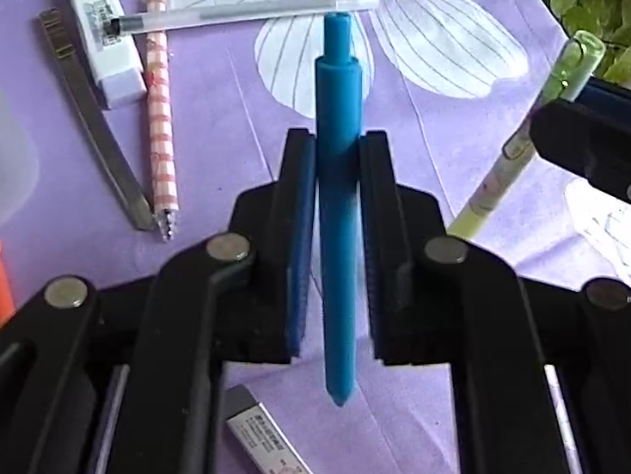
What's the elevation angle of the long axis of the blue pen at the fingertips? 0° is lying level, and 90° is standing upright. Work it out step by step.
Ends: lower (340, 405); upper (337, 11)
Axis, upper to lower (right, down, forward): (0.02, 0.79, 0.61)
Up: (0.16, -0.23, -0.96)
Result: 50 deg
